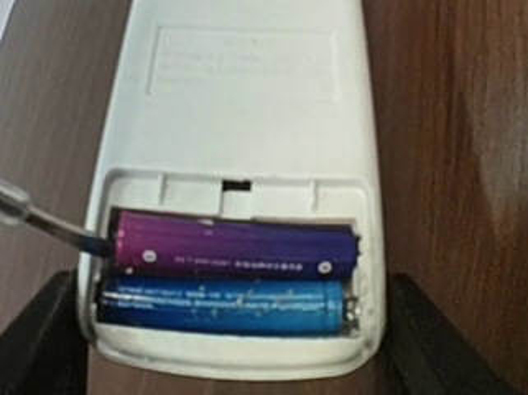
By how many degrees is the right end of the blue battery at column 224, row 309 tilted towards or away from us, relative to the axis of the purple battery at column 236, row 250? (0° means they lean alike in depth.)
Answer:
0 degrees
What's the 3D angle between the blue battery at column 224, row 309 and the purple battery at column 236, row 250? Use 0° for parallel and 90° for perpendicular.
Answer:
3 degrees
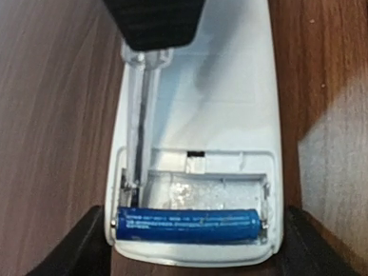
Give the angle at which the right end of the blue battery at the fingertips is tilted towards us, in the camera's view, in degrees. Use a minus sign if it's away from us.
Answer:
-6
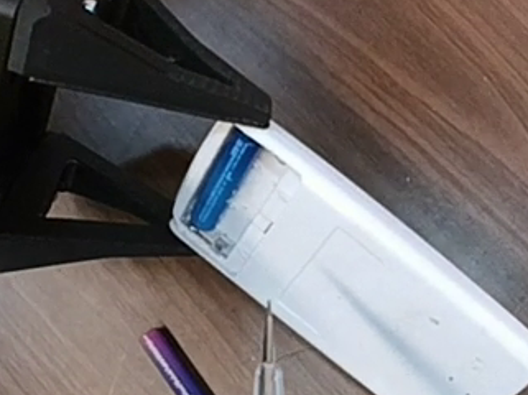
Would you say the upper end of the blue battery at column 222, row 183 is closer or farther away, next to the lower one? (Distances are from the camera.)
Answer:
closer
